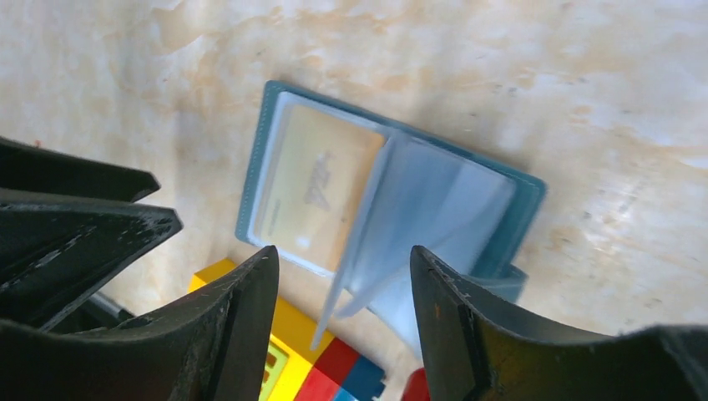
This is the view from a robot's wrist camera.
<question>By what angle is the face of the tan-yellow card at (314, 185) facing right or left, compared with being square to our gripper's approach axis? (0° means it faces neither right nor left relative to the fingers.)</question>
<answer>23° left</answer>
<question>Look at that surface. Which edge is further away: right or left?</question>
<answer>the left edge</answer>
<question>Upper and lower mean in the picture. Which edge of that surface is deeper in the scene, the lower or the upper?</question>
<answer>the lower edge</answer>
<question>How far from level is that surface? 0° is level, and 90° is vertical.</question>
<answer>4°</answer>
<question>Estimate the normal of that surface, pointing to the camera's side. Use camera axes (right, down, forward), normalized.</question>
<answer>x=-0.32, y=0.22, z=-0.92</answer>
